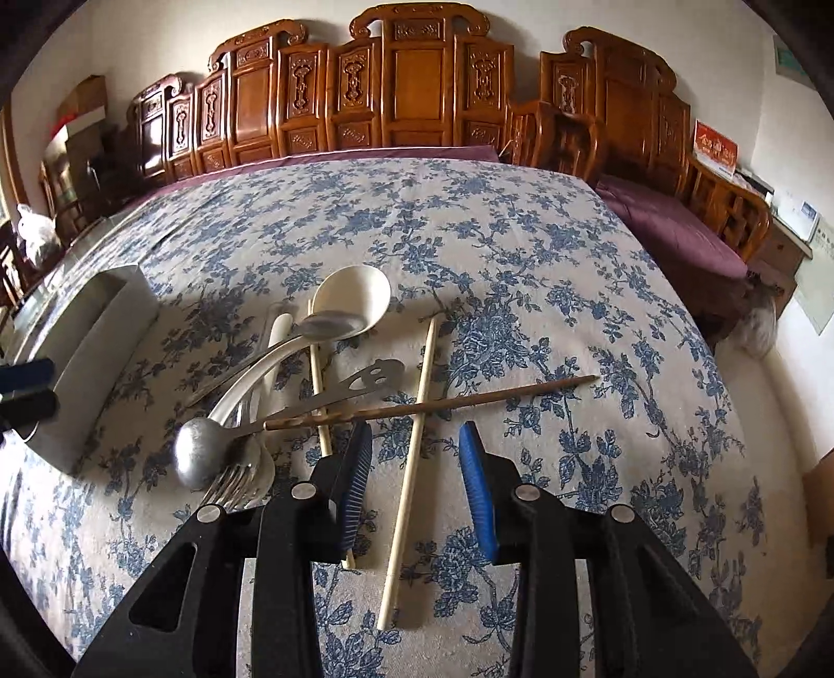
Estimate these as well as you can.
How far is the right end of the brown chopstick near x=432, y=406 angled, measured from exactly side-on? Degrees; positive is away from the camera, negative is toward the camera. 9
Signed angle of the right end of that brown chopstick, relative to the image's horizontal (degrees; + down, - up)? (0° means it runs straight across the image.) -8
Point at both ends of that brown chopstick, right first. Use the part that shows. x=598, y=377 and x=264, y=424
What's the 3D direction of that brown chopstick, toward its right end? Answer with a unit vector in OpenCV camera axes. x=0.99, y=-0.12, z=0.10
